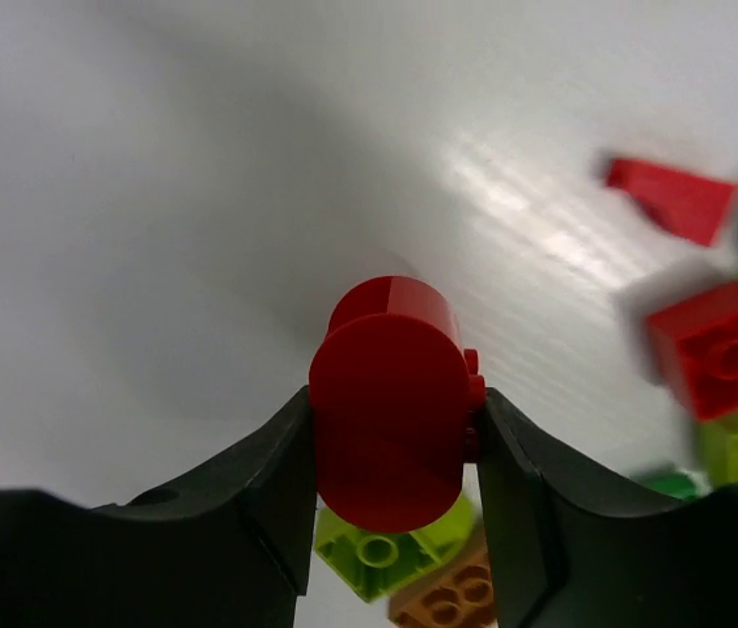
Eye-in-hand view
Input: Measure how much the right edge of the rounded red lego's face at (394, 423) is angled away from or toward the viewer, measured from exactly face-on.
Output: 5 degrees toward.
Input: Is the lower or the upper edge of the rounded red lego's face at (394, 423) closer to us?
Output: Upper.
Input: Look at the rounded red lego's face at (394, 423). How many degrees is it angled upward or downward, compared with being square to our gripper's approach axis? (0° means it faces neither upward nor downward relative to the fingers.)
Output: 31 degrees up.
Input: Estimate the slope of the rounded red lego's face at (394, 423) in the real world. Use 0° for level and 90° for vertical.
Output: 4 degrees.
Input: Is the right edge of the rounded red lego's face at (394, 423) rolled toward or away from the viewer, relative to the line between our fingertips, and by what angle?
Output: 3 degrees toward.
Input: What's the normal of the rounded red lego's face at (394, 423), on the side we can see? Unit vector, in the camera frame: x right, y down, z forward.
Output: (-0.12, 0.30, -0.95)
